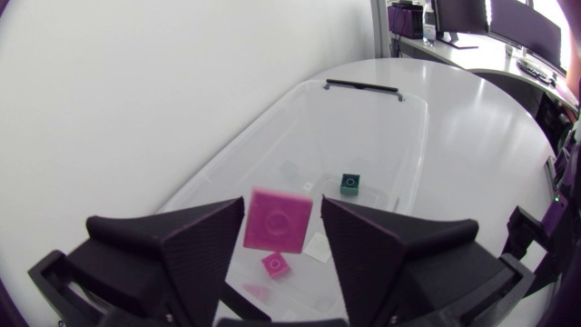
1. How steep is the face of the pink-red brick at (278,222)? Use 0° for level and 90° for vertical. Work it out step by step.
Normal (right, down, forward): [0.08, 0.03, -1.00]
Up: [-0.20, -0.69, -0.70]
Result: 49°
